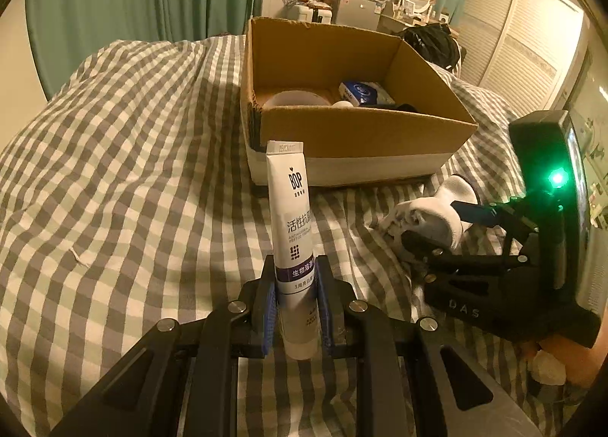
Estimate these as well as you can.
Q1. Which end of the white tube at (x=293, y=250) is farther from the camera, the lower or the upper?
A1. the lower end

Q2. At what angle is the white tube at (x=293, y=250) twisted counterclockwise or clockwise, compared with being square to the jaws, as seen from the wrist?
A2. 5 degrees counterclockwise

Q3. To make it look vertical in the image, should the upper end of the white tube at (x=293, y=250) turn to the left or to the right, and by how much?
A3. turn it 5 degrees to the right

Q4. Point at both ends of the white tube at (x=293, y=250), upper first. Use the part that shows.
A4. (x=283, y=139) and (x=303, y=359)

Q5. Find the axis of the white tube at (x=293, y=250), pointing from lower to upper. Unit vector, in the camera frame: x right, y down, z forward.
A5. (-0.07, -0.97, -0.25)

